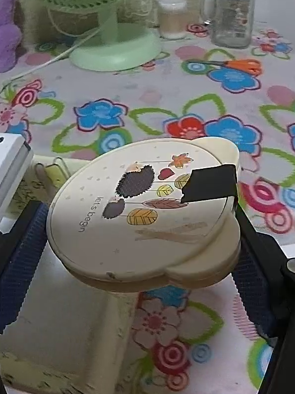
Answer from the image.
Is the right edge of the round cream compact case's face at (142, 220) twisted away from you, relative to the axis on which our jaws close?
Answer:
no
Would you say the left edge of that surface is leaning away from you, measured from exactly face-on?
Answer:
yes
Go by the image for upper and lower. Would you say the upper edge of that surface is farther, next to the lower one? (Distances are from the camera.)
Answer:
yes
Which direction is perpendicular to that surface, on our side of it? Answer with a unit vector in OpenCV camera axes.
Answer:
x=-0.24, y=-0.68, z=-0.69
